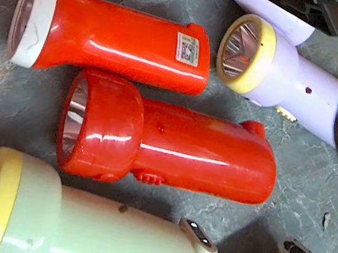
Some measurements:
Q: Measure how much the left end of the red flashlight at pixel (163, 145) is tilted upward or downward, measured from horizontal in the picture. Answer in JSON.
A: {"direction": "up", "degrees": 15}
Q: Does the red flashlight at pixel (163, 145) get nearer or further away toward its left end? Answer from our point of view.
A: Nearer.
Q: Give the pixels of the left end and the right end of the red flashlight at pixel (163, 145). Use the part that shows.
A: (61, 117) and (276, 176)
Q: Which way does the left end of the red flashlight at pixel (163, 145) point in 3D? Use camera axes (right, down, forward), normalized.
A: x=-0.83, y=-0.18, z=-0.52
